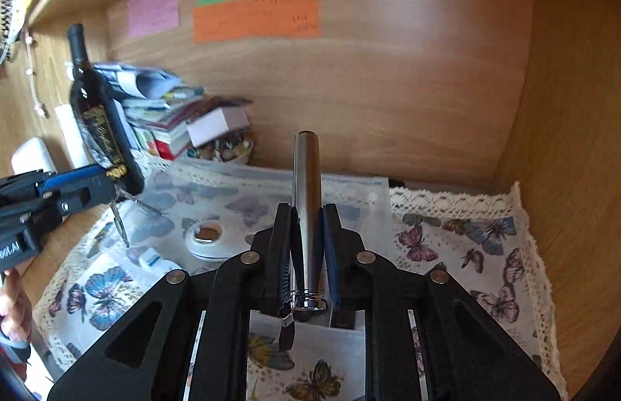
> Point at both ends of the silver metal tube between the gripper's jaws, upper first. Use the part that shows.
(307,131) and (307,310)
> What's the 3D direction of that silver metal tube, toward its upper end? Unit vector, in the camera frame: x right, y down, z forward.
x=-0.01, y=-0.89, z=0.46
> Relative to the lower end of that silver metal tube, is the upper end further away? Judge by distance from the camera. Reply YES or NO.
YES
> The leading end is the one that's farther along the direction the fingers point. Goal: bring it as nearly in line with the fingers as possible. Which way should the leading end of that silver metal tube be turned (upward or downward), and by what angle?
Turn it down by 37°.
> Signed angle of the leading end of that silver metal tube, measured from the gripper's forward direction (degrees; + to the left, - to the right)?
0
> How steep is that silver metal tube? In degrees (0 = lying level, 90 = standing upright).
18°.
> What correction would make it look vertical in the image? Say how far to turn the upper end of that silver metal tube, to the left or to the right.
0°.
